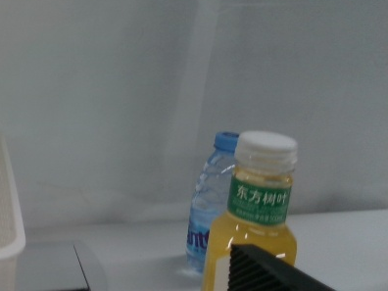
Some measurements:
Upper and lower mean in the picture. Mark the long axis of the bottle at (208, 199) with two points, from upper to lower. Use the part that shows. (229, 131) and (187, 268)
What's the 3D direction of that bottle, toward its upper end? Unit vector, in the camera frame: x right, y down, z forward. [0.28, -0.95, -0.11]
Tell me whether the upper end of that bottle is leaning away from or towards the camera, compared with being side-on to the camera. towards
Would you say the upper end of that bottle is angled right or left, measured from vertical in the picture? right
